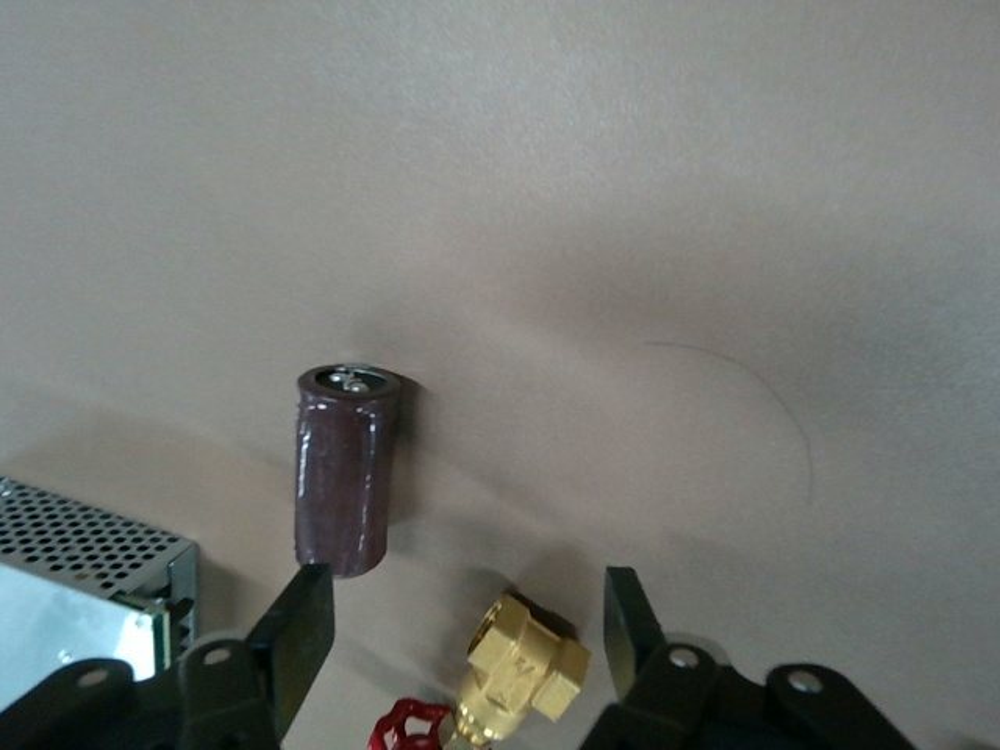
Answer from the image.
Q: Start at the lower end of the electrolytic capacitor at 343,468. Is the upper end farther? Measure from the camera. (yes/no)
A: no
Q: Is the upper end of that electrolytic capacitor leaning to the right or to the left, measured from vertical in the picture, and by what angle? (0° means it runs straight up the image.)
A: 1° right
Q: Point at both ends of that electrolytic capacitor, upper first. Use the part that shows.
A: 346,364 and 341,577
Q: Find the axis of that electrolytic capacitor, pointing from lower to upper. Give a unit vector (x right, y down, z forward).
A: [0.10, -0.95, -0.31]
